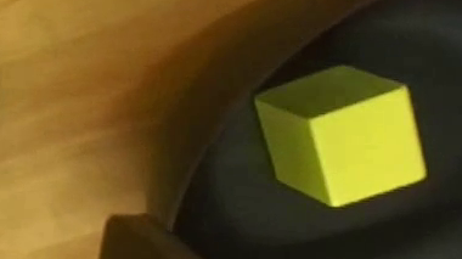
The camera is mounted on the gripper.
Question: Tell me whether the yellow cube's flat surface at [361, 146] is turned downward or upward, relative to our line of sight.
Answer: Downward

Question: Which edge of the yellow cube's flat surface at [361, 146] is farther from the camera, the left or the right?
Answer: The right edge

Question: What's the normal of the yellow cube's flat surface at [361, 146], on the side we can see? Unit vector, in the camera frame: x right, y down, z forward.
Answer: x=0.37, y=0.42, z=-0.83

